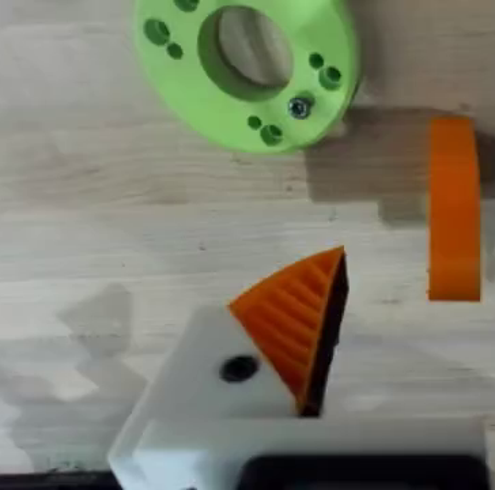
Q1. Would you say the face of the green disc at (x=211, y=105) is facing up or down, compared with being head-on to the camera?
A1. Down.

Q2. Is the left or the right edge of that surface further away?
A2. The left edge.

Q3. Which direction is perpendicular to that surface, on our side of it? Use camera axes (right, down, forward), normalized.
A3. (-0.28, 0.57, -0.77)

